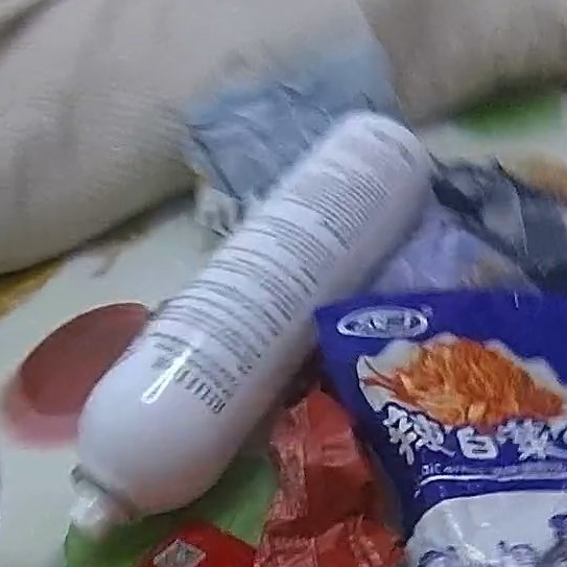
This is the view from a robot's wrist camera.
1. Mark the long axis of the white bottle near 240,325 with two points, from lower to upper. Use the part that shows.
87,535 and 400,123
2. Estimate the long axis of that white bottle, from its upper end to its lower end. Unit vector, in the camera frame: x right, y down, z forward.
x=-0.51, y=0.68, z=-0.52
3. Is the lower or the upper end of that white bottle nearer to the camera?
Lower
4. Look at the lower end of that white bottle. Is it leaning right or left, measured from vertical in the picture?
Left
